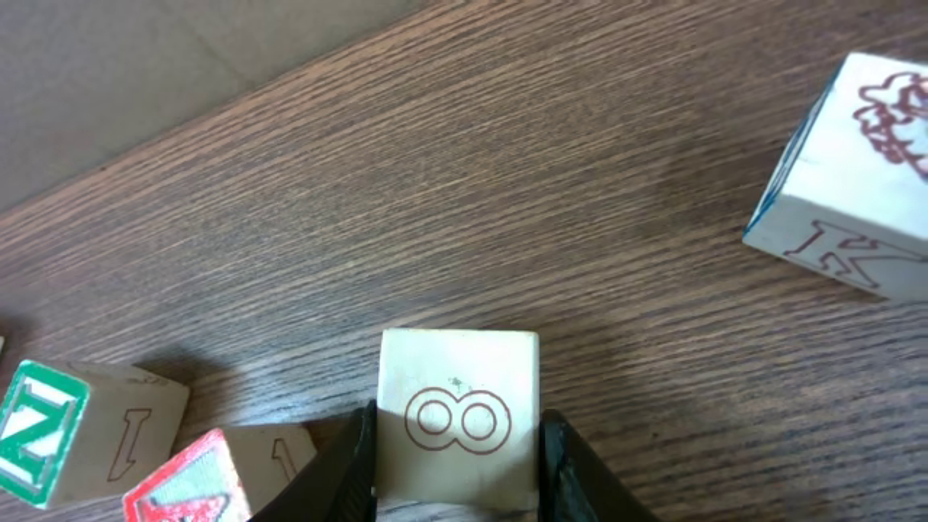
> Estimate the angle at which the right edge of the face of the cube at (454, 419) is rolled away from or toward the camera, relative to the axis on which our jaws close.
4 deg toward.
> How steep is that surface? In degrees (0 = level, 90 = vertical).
14 deg.
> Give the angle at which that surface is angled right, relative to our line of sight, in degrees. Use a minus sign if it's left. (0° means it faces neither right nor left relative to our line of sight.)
-5
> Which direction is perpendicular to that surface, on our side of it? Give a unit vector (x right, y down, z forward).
[-0.07, -0.22, -0.97]
